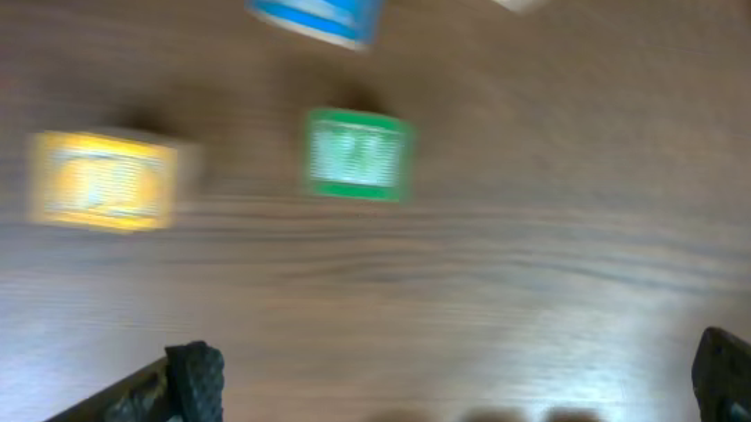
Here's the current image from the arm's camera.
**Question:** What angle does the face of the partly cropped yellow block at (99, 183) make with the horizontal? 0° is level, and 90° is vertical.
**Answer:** 1°

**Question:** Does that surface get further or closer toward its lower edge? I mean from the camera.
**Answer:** Further

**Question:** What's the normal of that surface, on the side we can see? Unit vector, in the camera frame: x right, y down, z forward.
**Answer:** [0.04, 0.22, -0.97]

